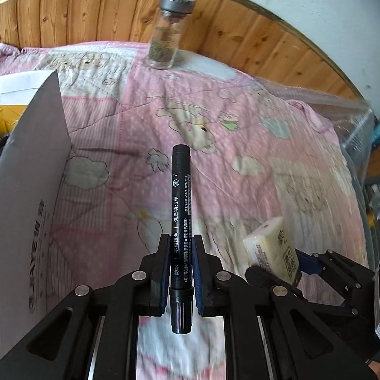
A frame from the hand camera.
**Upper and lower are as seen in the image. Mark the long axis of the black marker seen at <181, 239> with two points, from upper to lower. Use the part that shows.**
<180, 144> and <181, 333>

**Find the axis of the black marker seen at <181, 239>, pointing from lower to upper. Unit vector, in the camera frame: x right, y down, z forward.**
x=-0.02, y=-0.95, z=0.31

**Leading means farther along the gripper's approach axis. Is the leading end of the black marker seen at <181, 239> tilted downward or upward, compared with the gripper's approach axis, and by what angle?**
57° up.

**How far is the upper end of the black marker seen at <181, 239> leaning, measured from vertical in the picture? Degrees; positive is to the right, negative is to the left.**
0

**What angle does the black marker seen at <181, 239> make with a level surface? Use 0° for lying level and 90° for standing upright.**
7°.

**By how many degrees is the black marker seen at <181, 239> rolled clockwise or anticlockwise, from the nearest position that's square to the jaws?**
0°.

